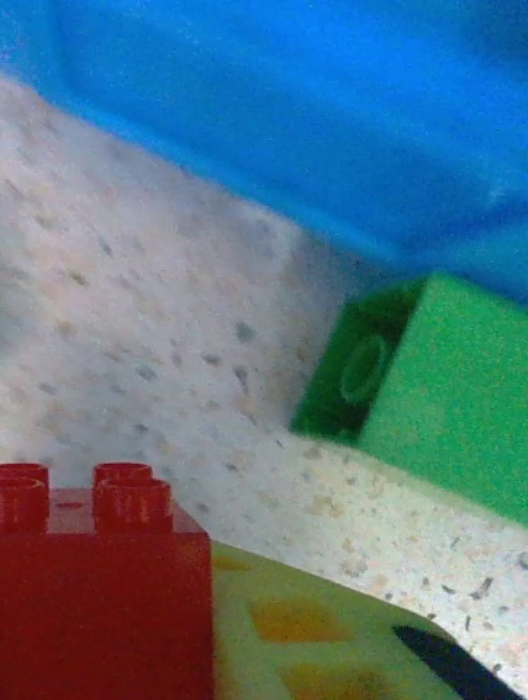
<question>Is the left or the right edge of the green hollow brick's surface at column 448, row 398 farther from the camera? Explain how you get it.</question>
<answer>Normal (right, down, forward): x=0.28, y=-0.08, z=-0.96
Result: Right.</answer>
